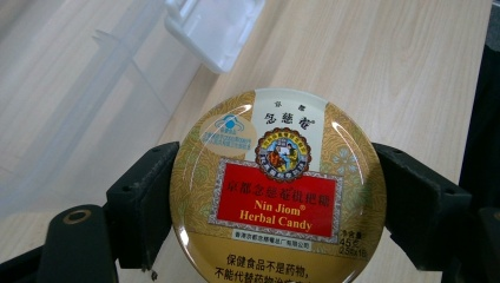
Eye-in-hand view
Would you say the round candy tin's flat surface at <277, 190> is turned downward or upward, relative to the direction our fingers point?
upward

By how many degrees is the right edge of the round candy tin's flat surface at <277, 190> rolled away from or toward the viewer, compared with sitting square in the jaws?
toward the viewer by 1°

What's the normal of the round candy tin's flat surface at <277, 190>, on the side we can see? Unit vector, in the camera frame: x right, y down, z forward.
(-0.02, -0.18, -0.98)

